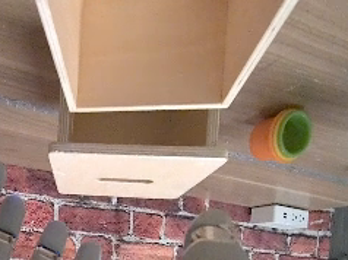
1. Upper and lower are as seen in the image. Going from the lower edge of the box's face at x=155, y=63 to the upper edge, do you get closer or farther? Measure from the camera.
farther
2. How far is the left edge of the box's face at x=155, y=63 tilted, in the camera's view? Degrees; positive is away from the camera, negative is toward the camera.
-3
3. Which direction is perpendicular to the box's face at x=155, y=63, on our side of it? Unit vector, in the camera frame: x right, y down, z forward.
(0.11, -0.37, -0.92)
